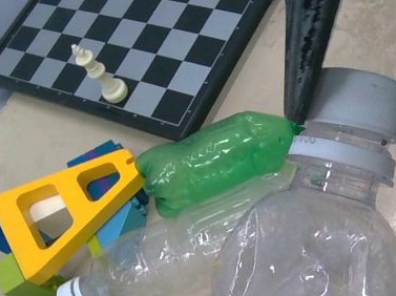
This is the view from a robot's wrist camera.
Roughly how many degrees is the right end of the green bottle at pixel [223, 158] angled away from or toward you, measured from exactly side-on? 4 degrees away.
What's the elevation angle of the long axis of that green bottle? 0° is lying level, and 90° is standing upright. 8 degrees.
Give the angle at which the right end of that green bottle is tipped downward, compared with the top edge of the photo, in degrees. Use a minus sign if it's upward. -25
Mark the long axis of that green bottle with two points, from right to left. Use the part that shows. [298, 124] and [147, 193]
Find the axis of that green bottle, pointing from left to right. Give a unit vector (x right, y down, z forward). [0.90, -0.43, 0.03]
